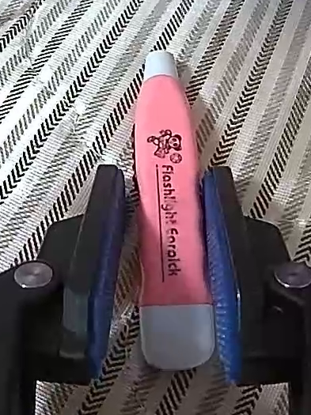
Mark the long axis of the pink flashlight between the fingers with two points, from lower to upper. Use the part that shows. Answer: column 177, row 370 and column 162, row 51
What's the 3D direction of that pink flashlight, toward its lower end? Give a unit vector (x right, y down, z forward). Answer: x=0.03, y=0.95, z=-0.31
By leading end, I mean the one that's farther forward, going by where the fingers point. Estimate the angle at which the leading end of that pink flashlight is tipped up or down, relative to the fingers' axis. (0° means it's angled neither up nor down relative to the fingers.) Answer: 40 deg up
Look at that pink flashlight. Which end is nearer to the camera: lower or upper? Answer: the lower end
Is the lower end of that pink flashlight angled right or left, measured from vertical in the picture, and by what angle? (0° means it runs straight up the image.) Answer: 3 deg right
